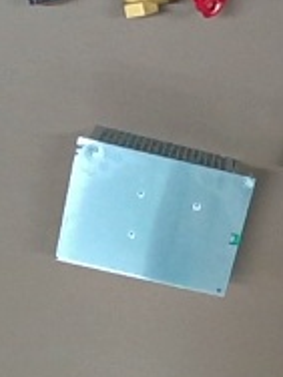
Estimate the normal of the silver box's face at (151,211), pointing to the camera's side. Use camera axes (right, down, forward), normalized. x=-0.12, y=0.32, z=-0.94
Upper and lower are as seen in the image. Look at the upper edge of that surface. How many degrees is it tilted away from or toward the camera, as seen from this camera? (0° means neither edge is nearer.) Toward by 20 deg
